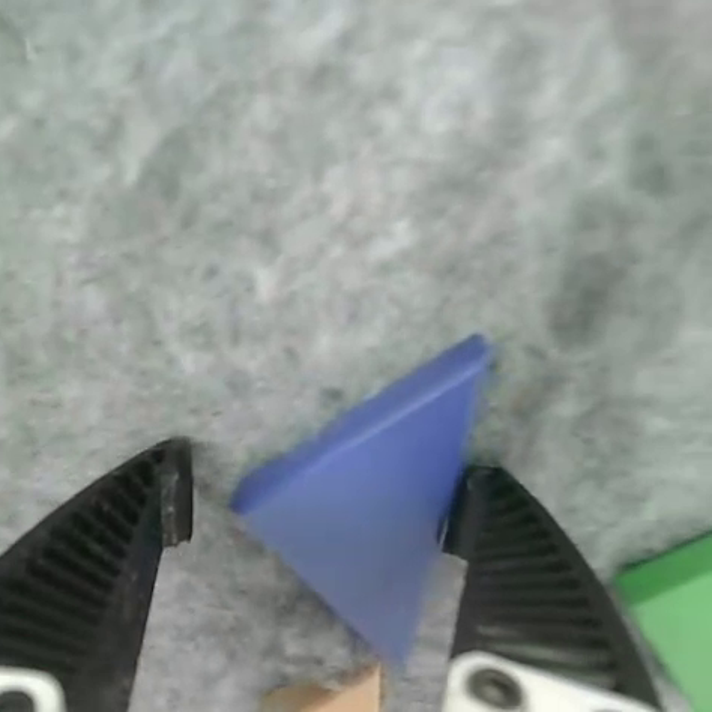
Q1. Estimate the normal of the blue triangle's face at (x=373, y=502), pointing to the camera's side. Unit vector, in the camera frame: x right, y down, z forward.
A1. x=0.09, y=0.43, z=-0.90

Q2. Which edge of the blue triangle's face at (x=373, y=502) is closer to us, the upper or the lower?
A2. The upper edge.

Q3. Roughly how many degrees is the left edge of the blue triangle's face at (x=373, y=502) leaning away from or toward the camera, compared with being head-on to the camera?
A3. 7° toward the camera.

